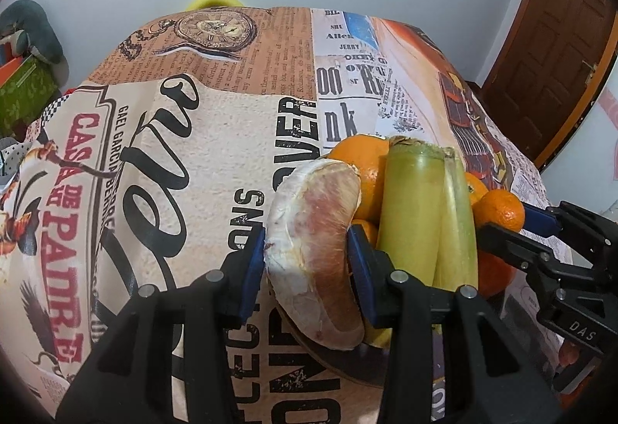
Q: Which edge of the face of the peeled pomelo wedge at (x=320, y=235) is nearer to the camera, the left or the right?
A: the left edge
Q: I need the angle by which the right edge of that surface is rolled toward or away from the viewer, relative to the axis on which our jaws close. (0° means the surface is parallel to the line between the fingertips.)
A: away from the viewer by 22°
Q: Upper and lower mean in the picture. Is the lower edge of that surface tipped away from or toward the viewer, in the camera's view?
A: toward the viewer
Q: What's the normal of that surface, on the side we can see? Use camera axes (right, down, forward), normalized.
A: (0.39, -0.28, -0.88)
